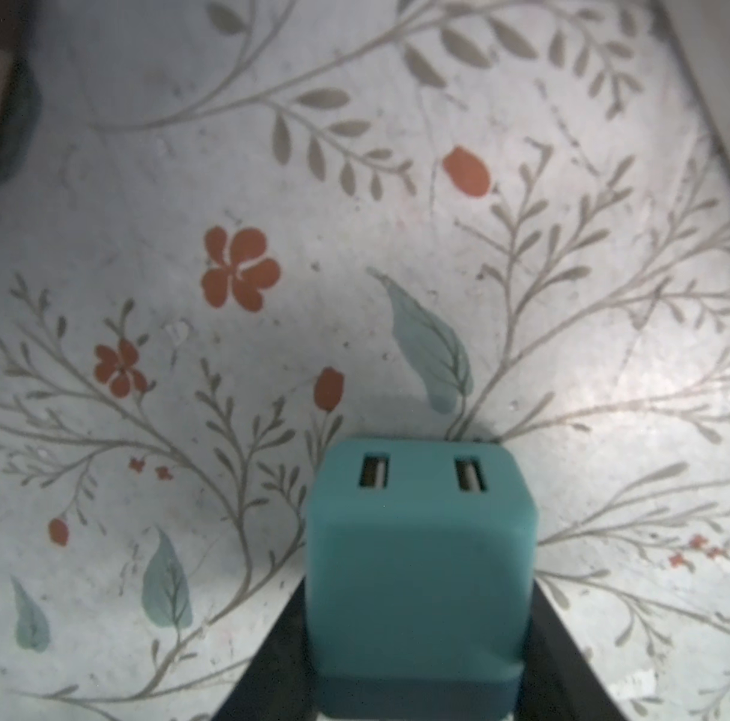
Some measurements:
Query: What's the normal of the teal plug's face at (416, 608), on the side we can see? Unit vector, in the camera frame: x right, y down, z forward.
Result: [-0.13, 0.20, -0.97]
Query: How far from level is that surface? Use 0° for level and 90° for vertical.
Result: 7 degrees
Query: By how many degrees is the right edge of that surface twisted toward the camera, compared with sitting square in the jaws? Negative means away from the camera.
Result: 2
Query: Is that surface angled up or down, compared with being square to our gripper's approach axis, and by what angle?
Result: 15 degrees up
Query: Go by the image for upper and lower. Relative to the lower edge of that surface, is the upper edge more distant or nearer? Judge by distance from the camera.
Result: nearer
